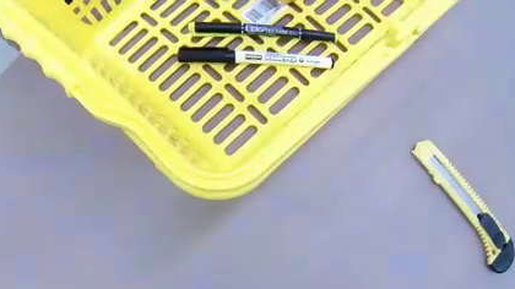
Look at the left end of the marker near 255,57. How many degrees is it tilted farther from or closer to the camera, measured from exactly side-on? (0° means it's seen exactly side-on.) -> 6° closer
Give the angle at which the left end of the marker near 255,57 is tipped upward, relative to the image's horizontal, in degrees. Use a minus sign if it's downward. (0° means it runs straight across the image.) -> 3
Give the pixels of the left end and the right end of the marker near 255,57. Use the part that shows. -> 178,55 and 333,63
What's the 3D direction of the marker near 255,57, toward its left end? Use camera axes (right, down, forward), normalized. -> [-0.99, -0.04, -0.11]
